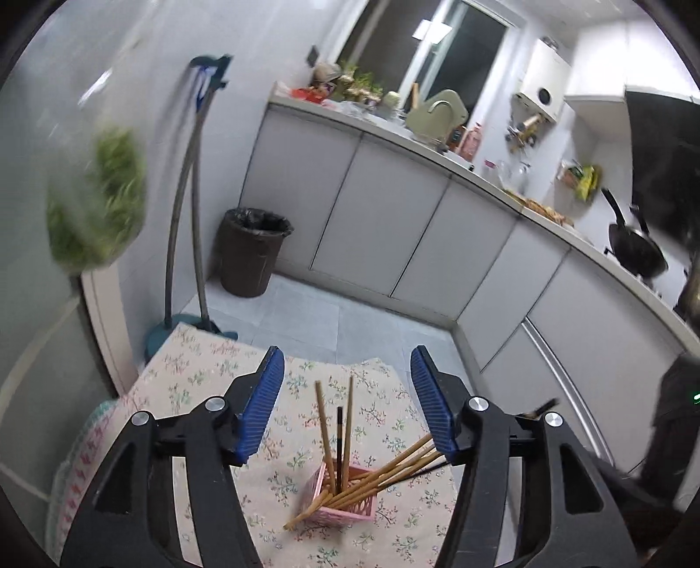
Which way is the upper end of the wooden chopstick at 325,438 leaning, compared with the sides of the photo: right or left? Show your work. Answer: Ends: upper 317,380; lower 335,494
Result: Left.
